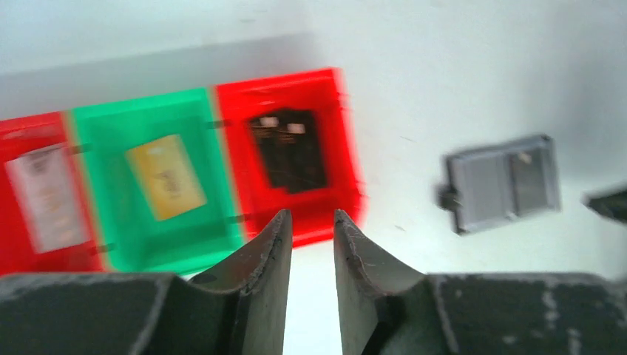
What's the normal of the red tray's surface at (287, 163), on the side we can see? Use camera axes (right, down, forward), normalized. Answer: x=0.15, y=0.06, z=-0.99
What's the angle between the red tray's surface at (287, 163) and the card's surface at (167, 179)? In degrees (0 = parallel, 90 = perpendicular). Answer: 1°.
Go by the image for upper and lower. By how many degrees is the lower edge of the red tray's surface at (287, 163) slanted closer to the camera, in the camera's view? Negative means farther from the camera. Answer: -1
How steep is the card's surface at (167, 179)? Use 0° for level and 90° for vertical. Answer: 1°.
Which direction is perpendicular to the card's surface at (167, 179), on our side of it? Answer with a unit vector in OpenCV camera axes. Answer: x=0.15, y=0.05, z=-0.99
